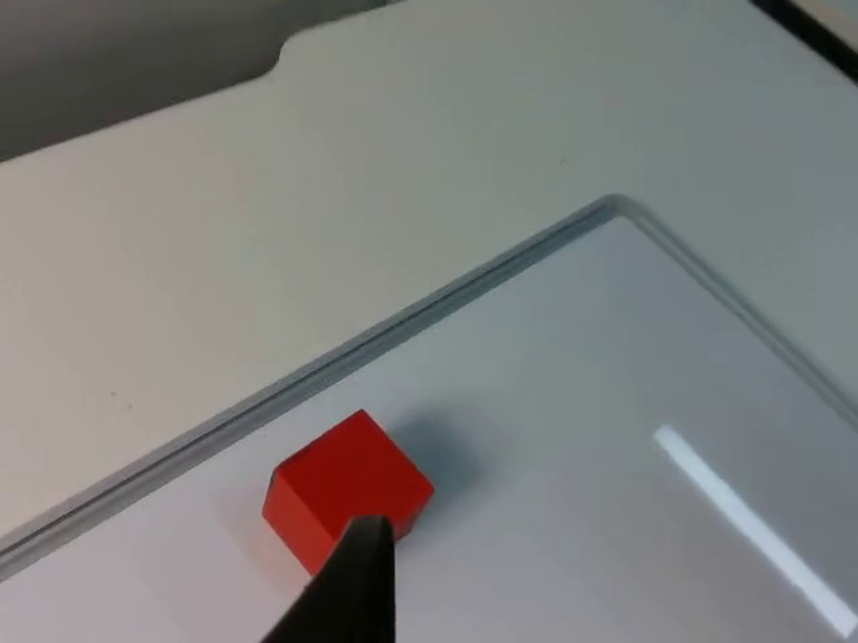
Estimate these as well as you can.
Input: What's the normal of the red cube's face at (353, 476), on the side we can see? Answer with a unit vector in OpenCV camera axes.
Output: (0.24, -0.61, -0.76)
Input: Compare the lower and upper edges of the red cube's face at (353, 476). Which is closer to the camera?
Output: The lower edge
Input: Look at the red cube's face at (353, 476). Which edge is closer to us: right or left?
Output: The left edge
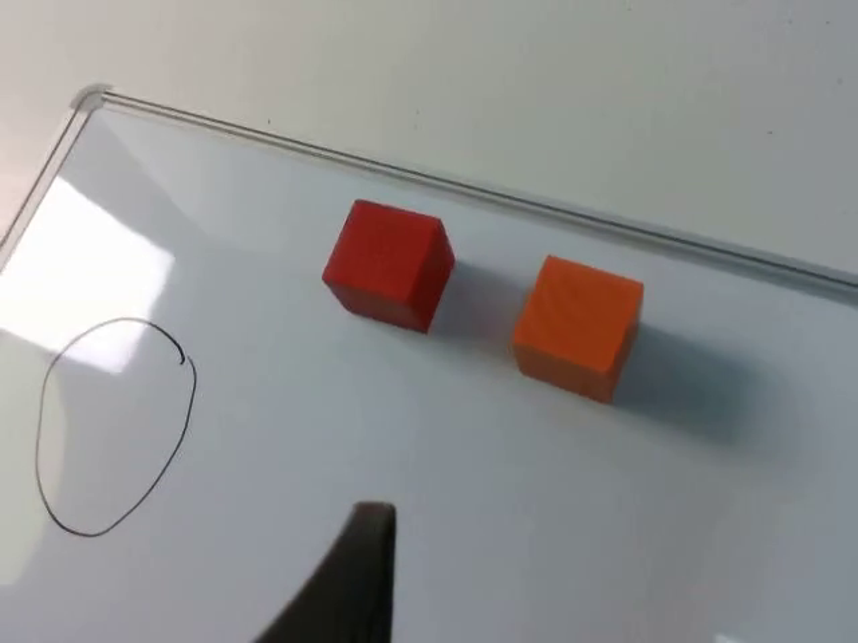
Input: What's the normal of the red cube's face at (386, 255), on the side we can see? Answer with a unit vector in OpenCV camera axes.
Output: (-0.19, -0.35, -0.92)
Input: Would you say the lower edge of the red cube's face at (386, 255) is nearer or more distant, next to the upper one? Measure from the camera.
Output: Nearer
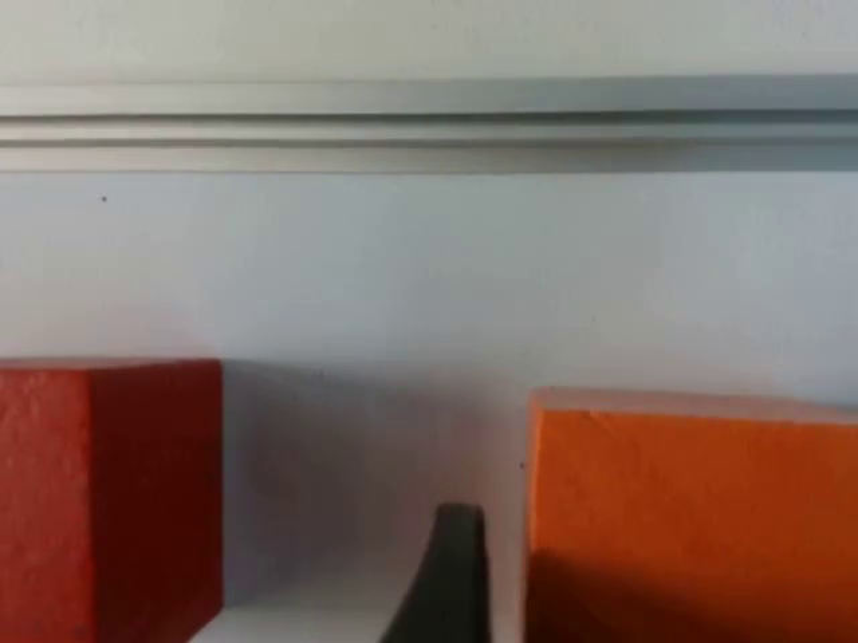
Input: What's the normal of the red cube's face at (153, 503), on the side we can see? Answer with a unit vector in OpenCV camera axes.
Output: (0.99, -0.02, -0.10)
